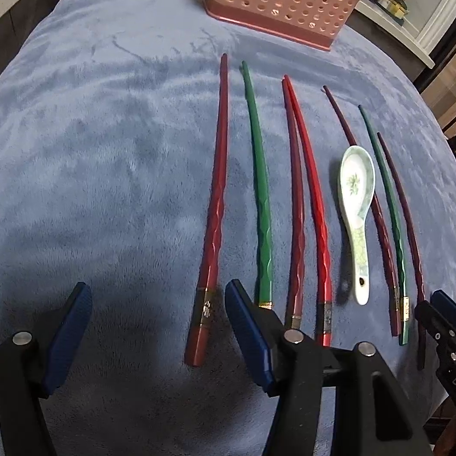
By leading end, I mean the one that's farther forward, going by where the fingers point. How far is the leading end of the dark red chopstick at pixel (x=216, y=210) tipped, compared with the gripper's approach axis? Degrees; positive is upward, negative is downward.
52
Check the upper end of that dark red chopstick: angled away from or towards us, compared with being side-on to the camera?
away from us
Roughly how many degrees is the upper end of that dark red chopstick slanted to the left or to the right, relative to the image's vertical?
6° to the right
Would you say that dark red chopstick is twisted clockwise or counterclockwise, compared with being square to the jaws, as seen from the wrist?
clockwise
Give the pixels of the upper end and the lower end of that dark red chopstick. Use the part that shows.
(x=224, y=53) and (x=193, y=366)
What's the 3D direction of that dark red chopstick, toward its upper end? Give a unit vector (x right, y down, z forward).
[0.08, -0.93, 0.37]
